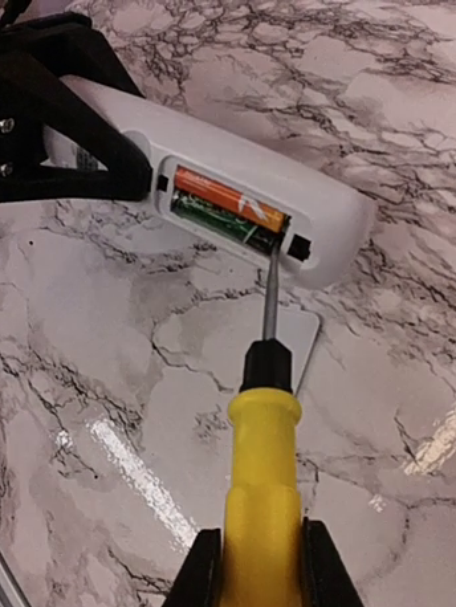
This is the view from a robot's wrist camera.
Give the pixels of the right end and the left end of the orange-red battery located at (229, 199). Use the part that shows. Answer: (284, 224) and (174, 174)
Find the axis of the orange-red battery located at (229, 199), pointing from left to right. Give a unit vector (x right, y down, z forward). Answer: x=0.87, y=0.45, z=-0.19
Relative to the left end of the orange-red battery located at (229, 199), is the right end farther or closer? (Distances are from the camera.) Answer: Closer
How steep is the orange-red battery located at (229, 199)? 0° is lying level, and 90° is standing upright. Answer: 19°
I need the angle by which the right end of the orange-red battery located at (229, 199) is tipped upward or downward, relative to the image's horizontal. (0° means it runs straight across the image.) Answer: Downward by 25°
